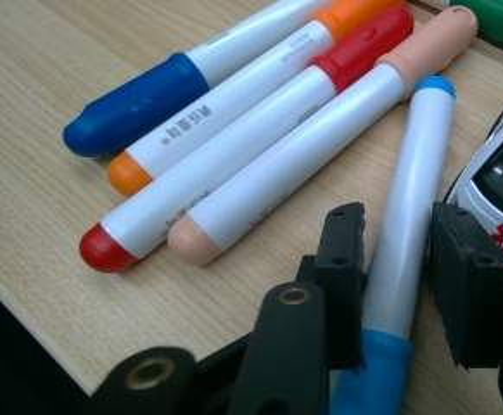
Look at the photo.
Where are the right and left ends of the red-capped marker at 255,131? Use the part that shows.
409,12 and 87,262
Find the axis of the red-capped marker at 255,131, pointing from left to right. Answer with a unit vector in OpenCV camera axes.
[0.74, -0.66, 0.12]
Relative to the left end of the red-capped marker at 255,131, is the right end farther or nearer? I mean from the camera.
Farther.
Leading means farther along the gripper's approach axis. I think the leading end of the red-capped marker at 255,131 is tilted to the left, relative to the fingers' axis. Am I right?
No.
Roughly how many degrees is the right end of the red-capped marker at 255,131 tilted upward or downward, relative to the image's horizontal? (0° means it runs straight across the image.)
38 degrees up.
